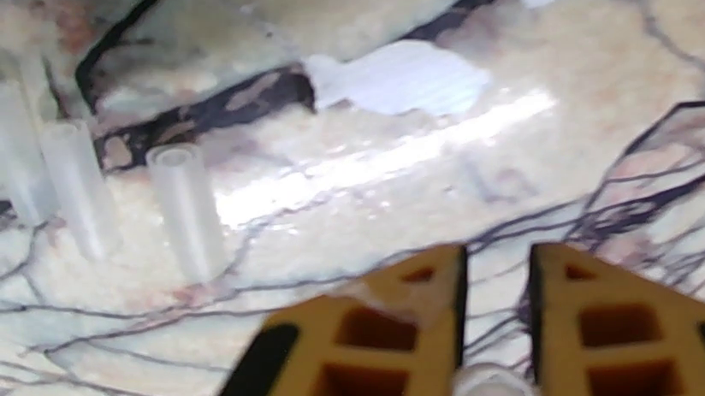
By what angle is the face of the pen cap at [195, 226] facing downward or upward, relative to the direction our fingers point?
16 degrees up
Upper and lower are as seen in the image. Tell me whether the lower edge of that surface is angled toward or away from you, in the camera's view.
away
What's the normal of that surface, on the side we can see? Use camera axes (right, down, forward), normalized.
x=0.24, y=0.50, z=-0.83
